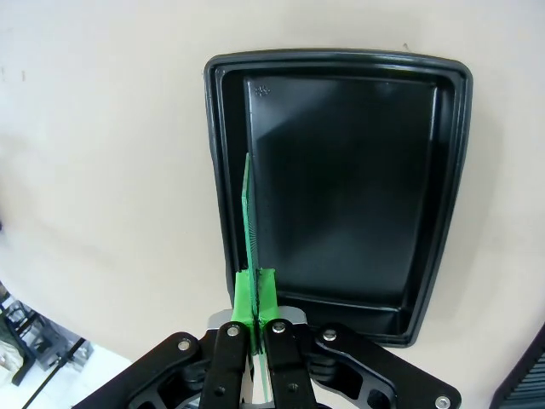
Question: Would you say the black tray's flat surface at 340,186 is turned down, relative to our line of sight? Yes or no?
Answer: Yes

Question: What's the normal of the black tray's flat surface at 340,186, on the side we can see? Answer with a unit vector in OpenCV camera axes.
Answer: [-0.28, 0.40, -0.87]

